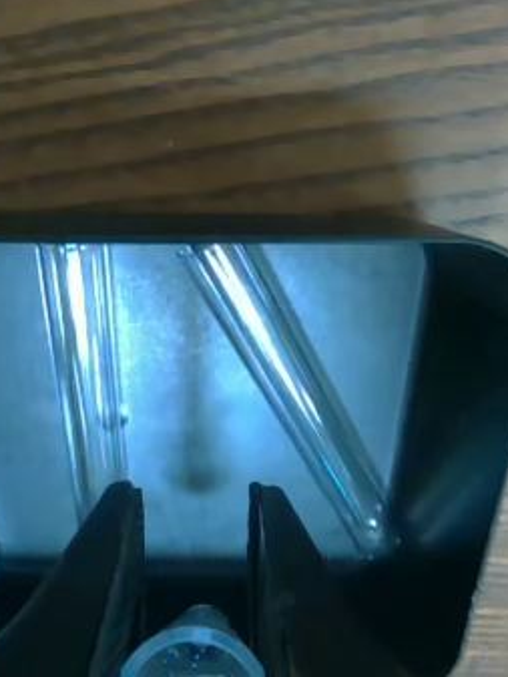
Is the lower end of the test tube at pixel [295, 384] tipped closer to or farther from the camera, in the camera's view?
farther
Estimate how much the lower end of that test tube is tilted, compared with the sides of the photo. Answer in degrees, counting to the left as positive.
-29
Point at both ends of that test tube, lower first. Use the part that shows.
[387, 548] and [210, 232]
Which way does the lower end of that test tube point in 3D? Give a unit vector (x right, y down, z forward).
(0.45, 0.79, 0.41)
